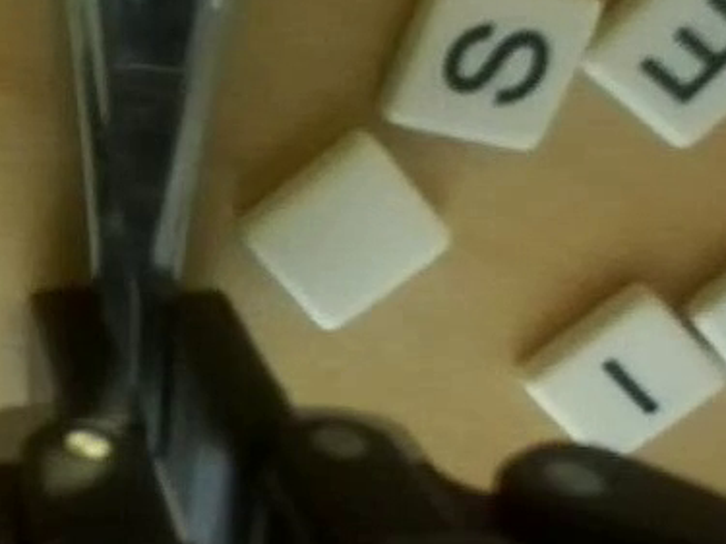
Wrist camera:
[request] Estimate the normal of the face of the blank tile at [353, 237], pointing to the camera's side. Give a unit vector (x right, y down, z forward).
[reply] (0.29, 0.48, -0.83)
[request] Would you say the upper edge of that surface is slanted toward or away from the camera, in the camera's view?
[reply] toward the camera
